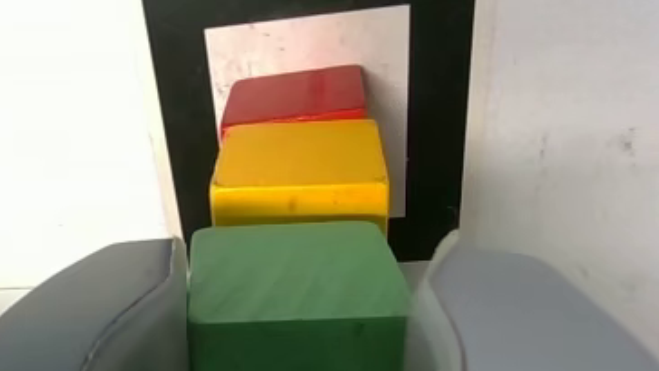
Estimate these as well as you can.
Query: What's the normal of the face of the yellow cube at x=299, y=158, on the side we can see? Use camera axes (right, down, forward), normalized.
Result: [-0.02, -0.89, -0.45]
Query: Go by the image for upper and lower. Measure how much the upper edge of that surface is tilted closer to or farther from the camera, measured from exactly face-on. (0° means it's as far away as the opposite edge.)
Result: Farther from the camera by 65°.
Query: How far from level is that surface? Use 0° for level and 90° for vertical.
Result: 88°.
